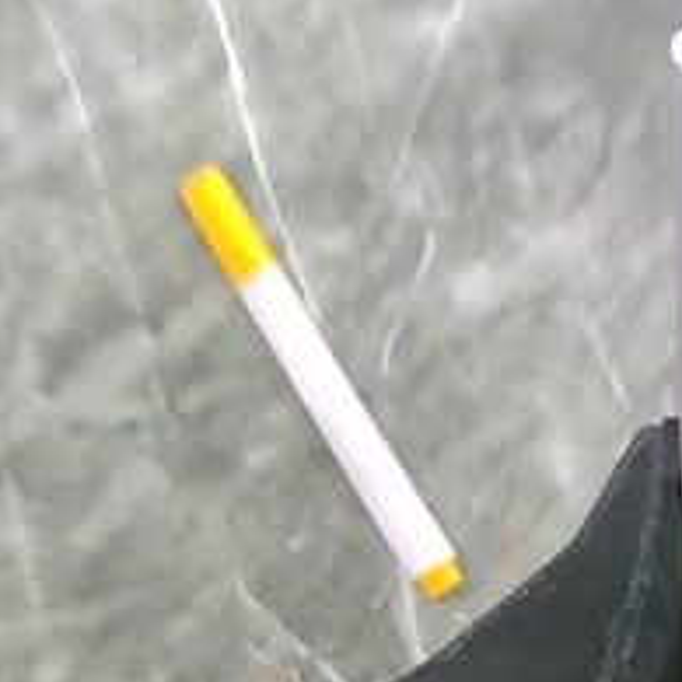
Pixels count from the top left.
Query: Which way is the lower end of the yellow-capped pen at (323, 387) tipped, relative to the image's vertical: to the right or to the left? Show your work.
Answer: Ends: lower (448, 595); upper (194, 170)
Result: Right
